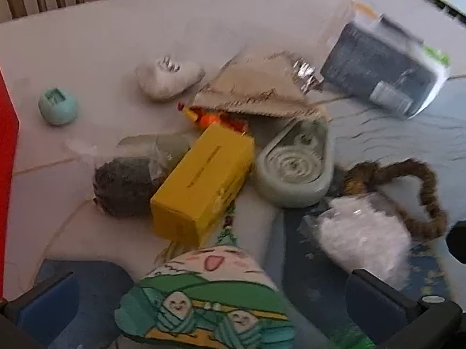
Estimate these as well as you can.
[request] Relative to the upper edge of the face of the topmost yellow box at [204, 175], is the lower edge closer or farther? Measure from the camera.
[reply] Closer
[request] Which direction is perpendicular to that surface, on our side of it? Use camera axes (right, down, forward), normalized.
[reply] [0.04, -0.64, -0.77]
